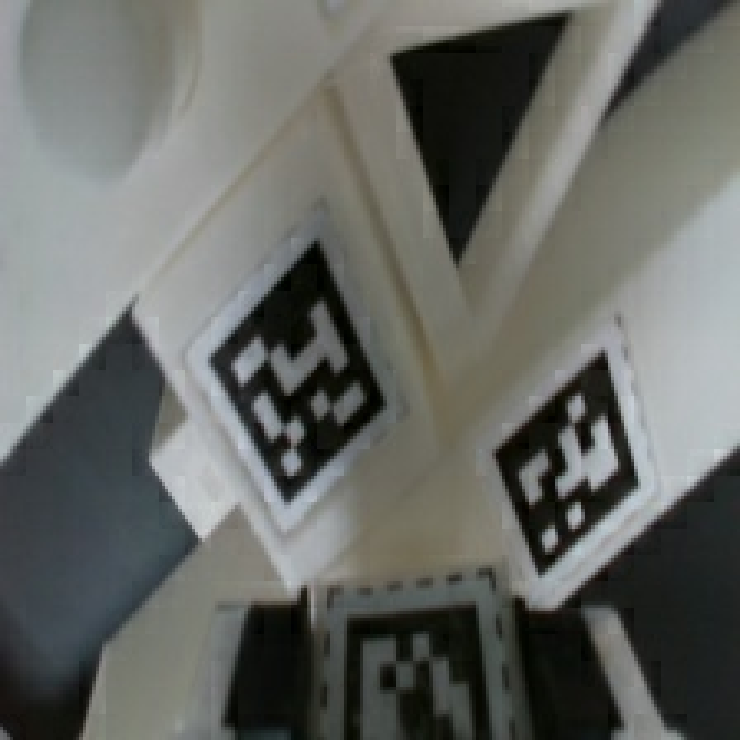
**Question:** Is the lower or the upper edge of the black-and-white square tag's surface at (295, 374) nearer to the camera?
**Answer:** the upper edge

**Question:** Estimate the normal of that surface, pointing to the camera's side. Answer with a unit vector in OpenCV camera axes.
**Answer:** [0.08, 0.52, -0.85]

